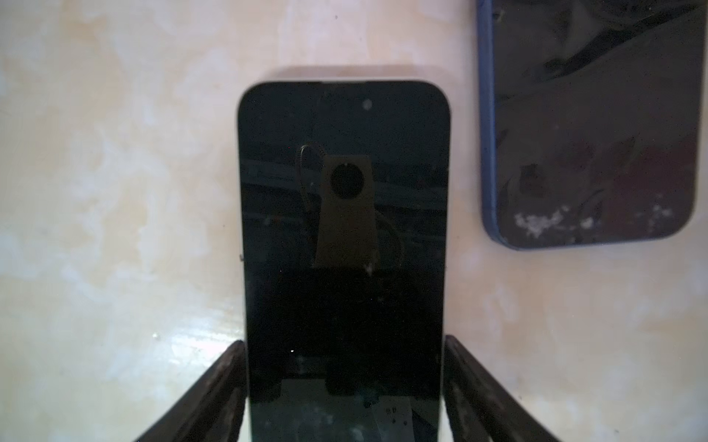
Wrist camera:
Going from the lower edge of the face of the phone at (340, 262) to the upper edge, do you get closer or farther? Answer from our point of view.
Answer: Closer.
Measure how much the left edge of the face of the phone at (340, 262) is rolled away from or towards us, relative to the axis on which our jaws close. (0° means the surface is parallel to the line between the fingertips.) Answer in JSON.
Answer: {"direction": "away", "degrees": 1}
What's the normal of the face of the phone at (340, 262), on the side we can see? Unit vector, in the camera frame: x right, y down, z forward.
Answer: [0.04, 0.13, -0.99]
